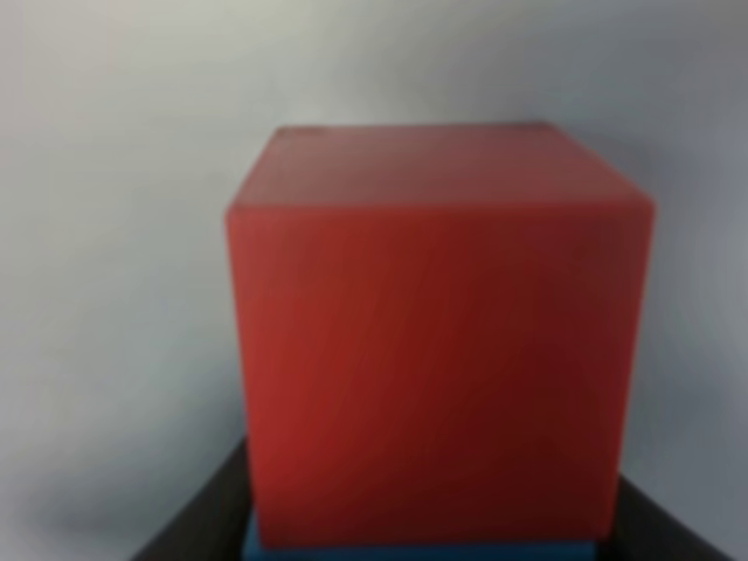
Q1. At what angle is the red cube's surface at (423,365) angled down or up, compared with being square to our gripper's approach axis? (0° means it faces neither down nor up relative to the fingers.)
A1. Down by 2°.

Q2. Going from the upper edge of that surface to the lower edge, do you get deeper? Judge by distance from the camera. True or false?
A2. True.

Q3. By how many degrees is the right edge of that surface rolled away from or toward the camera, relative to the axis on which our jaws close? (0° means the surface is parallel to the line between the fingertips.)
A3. Away by 1°.

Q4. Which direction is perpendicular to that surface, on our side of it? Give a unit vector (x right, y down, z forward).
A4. [0.02, 0.42, -0.91]

